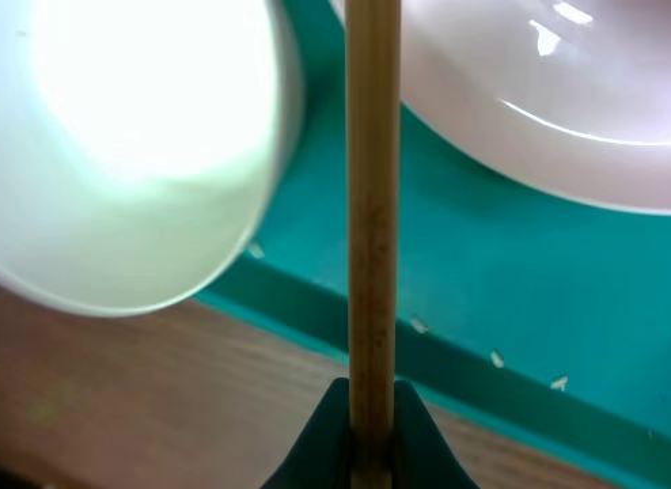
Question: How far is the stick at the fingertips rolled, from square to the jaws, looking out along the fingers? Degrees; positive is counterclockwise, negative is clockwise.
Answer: 0

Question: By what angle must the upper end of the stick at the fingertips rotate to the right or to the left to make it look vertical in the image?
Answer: 0°

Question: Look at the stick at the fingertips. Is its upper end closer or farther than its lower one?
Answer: closer

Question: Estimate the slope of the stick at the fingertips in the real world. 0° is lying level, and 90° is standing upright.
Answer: 2°

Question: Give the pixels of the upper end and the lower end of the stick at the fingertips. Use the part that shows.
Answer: (x=375, y=0) and (x=371, y=488)

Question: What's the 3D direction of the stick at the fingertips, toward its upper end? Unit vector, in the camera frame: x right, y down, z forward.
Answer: (-0.02, -0.95, -0.32)

